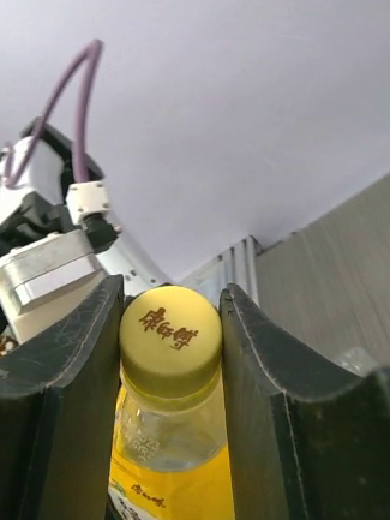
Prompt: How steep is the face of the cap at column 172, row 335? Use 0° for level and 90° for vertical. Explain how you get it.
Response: Normal (right, down, forward): x=0.04, y=-0.53, z=-0.85
Up: x=-0.65, y=-0.63, z=-0.42
Result: 48°

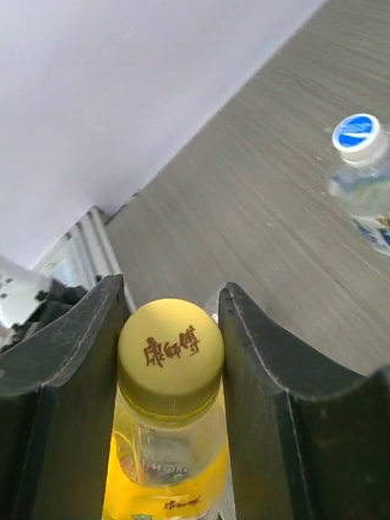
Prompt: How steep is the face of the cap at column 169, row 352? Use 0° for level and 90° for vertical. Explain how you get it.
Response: Normal (right, down, forward): x=0.13, y=-0.57, z=-0.81
Up: x=-0.61, y=-0.44, z=-0.66
Result: 45°

